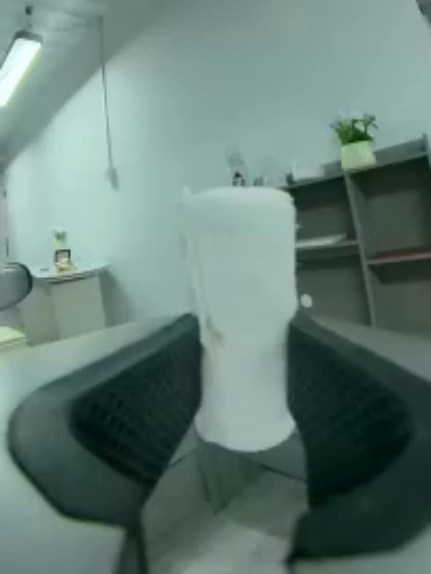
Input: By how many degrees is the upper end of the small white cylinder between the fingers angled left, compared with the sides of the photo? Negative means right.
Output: 1
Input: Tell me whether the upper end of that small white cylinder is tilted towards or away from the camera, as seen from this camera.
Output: Towards
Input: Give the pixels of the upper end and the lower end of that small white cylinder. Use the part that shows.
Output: column 243, row 188 and column 246, row 451
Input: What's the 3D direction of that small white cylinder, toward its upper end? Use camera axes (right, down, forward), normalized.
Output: (-0.02, -0.96, -0.29)
